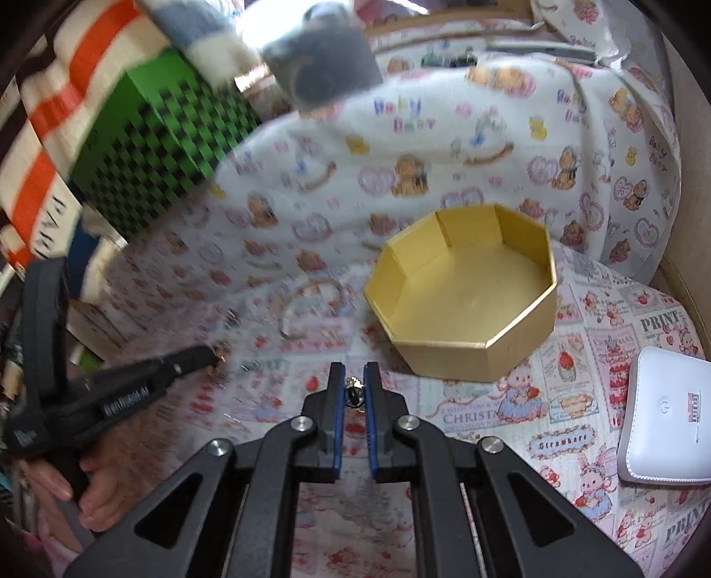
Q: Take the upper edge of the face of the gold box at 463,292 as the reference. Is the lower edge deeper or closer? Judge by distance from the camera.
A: Closer.
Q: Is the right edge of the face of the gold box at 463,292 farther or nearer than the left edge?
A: Nearer.
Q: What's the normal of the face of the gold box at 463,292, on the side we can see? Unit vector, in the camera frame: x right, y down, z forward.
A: (-0.47, -0.65, -0.60)
